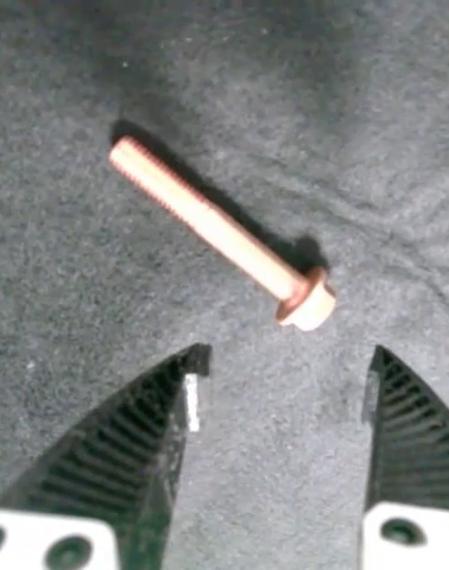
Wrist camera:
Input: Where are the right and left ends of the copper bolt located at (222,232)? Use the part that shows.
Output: (328,317) and (112,143)
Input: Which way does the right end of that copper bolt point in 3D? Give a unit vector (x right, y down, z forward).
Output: [0.77, 0.60, 0.21]
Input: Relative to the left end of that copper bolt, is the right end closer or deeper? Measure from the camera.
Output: deeper
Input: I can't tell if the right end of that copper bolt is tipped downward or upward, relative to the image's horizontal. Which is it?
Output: down
